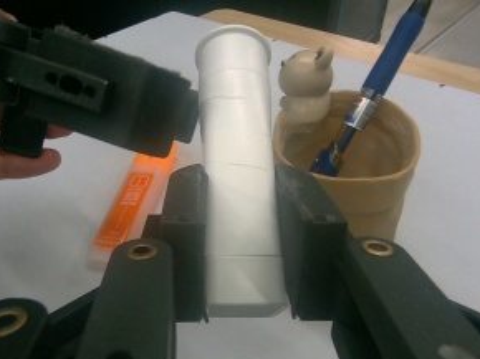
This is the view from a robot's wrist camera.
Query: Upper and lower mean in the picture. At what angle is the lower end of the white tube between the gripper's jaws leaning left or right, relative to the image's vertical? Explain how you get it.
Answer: Ends: lower (247, 315); upper (232, 25)
Result: Right by 3°
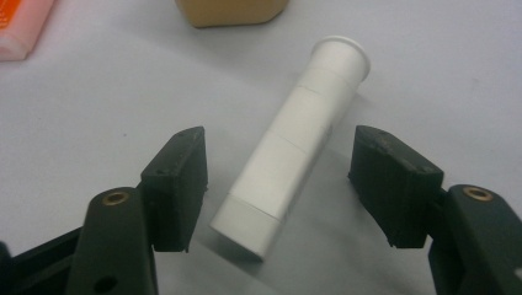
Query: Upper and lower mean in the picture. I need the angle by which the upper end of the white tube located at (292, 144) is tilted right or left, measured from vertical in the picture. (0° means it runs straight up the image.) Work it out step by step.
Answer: Ends: upper (354, 42); lower (233, 241)
Result: Right by 31°
